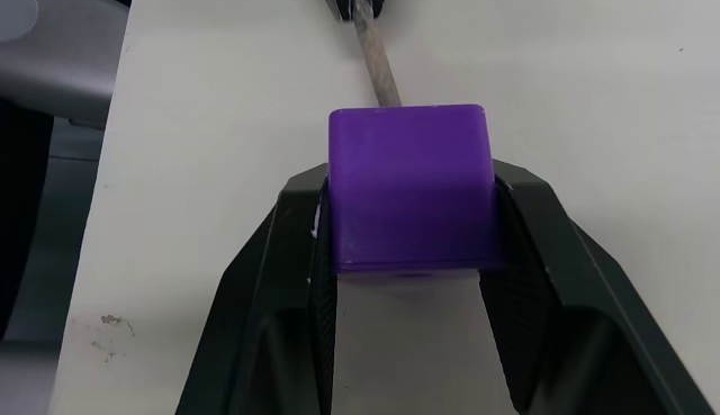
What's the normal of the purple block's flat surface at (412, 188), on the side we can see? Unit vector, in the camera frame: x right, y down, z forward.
[-0.07, -0.19, -0.98]

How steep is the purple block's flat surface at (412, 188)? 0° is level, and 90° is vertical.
4°

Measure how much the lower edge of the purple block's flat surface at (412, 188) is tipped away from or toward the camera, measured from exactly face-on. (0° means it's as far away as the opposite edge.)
toward by 13°

